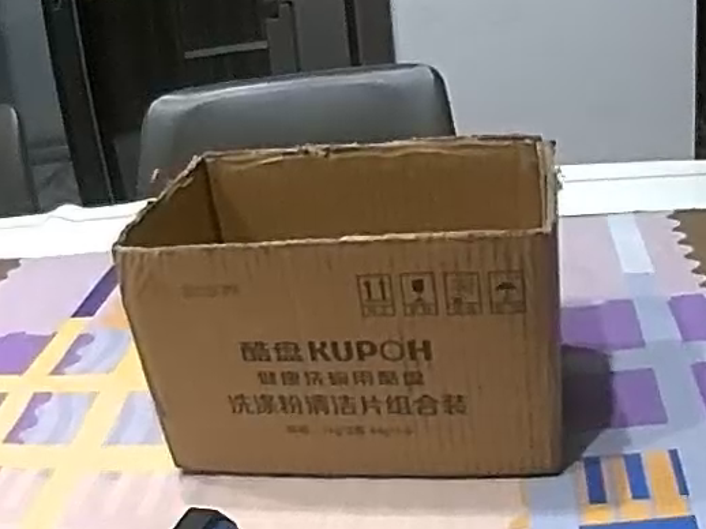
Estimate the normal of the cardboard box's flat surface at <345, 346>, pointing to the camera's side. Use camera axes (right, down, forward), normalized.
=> [-0.21, 0.47, -0.86]
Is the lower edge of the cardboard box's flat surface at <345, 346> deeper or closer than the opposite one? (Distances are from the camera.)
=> Deeper
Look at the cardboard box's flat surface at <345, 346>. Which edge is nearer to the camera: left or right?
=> Right
